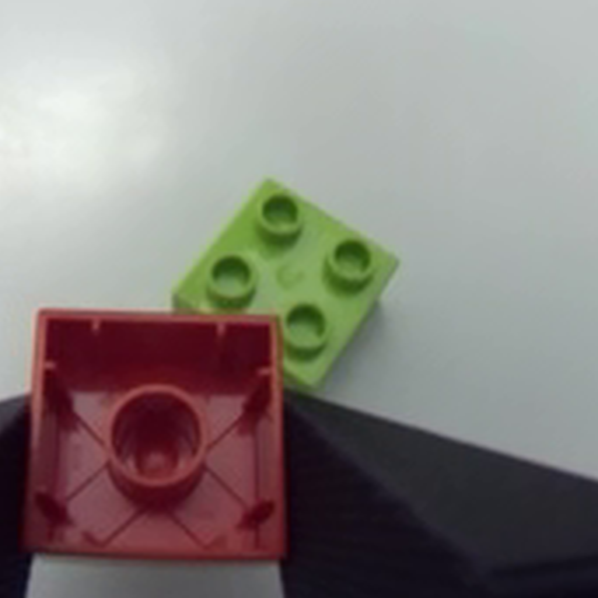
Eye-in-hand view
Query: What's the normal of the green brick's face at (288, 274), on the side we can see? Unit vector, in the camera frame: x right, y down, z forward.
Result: (0.13, -0.37, -0.92)
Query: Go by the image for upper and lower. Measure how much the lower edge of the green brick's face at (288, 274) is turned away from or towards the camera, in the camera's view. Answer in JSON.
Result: {"direction": "towards", "degrees": 23}
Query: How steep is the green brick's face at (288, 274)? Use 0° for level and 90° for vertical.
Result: 2°.
